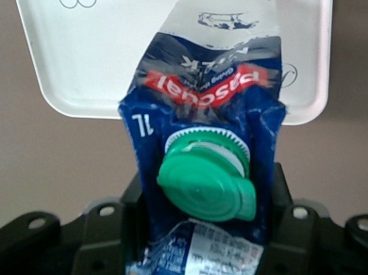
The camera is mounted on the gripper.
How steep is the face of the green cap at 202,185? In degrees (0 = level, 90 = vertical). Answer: 4 deg
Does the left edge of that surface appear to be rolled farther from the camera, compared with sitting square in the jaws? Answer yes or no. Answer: Yes
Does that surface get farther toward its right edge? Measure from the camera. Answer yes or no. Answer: No
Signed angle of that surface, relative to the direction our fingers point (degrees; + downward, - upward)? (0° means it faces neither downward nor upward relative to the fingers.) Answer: 17
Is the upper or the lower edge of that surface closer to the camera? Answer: The upper edge
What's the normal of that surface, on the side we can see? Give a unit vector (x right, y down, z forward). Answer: [-0.32, 0.58, -0.75]
